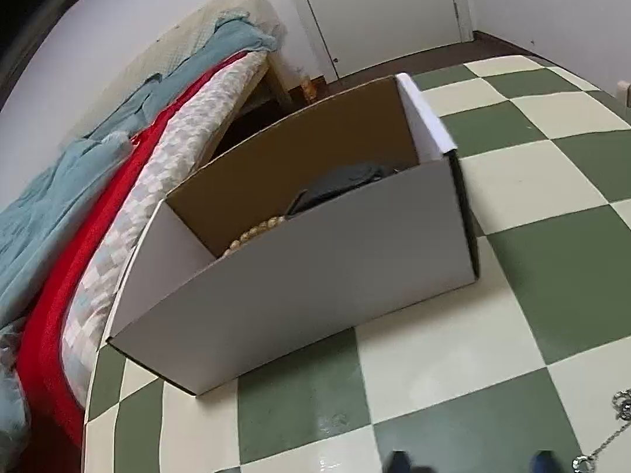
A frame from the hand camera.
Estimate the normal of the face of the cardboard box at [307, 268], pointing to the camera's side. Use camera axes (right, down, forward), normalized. [0.04, 0.63, -0.78]
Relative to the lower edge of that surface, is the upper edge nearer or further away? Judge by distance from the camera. Nearer.
